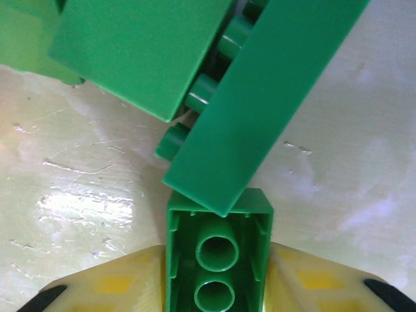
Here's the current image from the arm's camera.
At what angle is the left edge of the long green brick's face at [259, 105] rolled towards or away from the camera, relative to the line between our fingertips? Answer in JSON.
{"direction": "towards", "degrees": 1}
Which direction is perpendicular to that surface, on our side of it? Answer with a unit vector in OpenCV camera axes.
[0.00, 0.20, -0.98]
